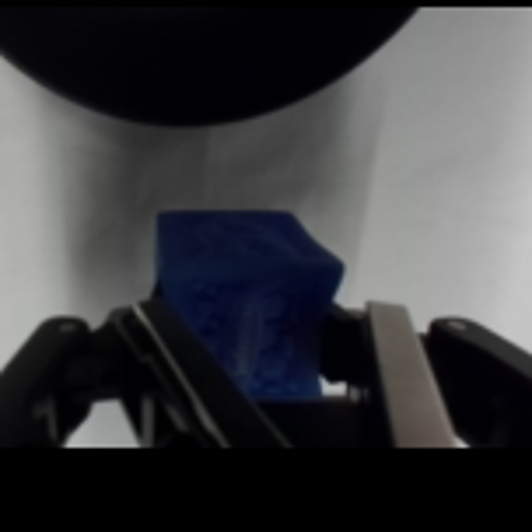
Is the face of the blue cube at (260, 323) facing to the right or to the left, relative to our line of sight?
right
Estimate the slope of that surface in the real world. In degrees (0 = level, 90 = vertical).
4 degrees
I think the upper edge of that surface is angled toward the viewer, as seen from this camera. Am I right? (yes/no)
yes
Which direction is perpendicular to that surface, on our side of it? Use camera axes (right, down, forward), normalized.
x=0.29, y=0.31, z=-0.90
